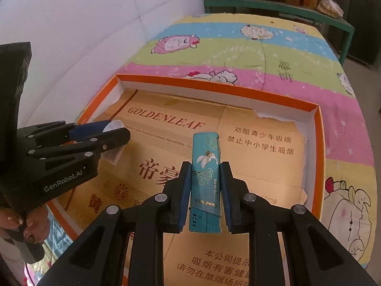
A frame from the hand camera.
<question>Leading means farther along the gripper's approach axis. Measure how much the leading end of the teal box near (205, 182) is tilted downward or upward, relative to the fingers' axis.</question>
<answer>Up by 42°</answer>
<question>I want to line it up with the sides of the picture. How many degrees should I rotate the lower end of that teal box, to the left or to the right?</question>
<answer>Turn it right by 1°</answer>
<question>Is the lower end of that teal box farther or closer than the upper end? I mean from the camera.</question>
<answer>Closer</answer>
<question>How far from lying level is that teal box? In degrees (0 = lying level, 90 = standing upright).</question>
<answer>3°</answer>
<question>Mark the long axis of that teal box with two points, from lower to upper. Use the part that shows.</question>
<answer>(204, 232) and (206, 131)</answer>
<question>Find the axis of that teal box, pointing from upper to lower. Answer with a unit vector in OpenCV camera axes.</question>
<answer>[-0.07, 0.89, -0.45]</answer>
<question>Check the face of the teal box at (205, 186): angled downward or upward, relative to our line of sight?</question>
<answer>Up</answer>
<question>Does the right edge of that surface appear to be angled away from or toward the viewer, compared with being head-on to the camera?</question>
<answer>Toward</answer>
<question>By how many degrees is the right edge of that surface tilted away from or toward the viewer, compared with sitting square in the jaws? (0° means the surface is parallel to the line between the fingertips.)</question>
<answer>Toward by 9°</answer>
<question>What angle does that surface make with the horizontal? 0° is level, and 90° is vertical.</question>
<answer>4°</answer>
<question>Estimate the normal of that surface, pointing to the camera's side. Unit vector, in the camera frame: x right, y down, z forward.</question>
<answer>[-0.24, -0.46, -0.86]</answer>
